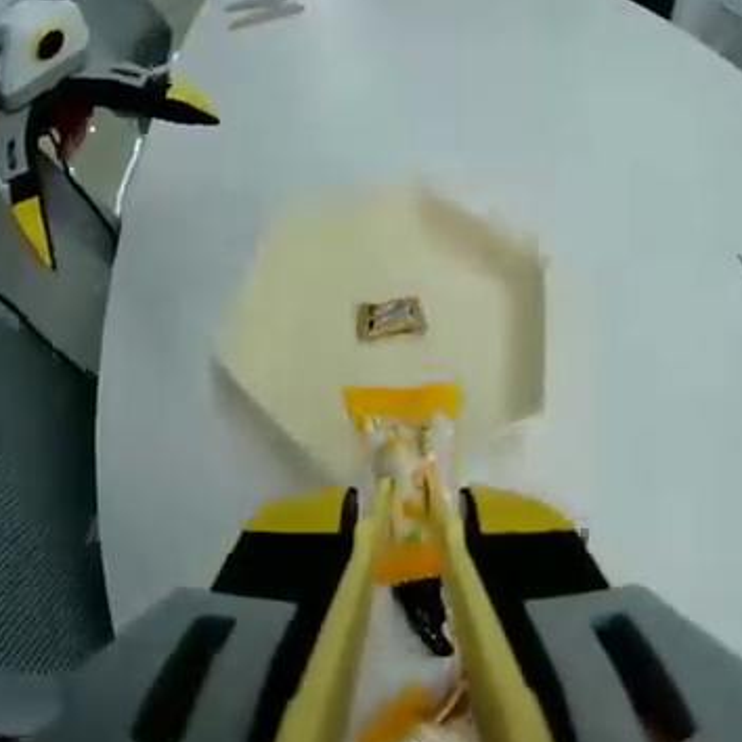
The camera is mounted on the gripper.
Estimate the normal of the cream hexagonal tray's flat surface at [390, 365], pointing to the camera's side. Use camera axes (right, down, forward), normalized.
x=-0.06, y=-0.44, z=-0.90
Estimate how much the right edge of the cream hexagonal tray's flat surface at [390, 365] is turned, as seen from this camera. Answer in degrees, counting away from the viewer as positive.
-1
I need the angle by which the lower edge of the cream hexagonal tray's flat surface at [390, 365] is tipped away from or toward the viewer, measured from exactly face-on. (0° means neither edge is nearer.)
27° toward the viewer
